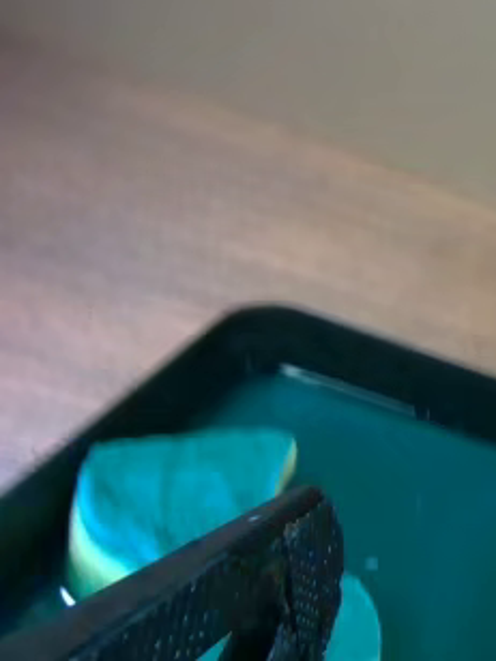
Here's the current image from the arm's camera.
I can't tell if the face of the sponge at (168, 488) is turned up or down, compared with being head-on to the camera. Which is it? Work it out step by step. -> Normal (right, down, forward): [0.09, -0.78, -0.62]
Result: up
